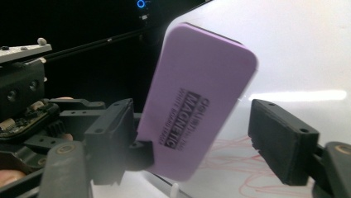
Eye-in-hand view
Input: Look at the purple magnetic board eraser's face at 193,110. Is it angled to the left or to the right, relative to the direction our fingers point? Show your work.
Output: Normal (right, down, forward): [-0.17, 0.32, -0.93]
Fingers: [-0.01, -0.31, 0.95]
Result: To the left
